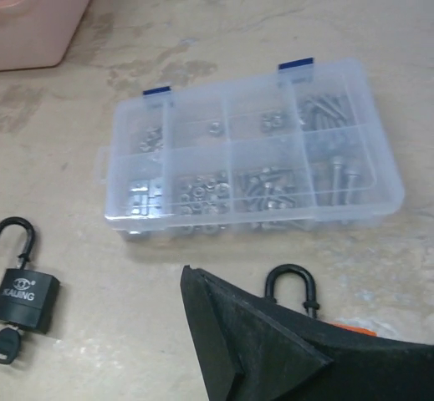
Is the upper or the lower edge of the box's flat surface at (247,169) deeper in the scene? upper
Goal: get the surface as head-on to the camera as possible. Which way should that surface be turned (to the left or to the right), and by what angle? turn it right by 3°
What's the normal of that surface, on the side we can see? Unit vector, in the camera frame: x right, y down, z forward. [-0.09, -0.50, -0.86]
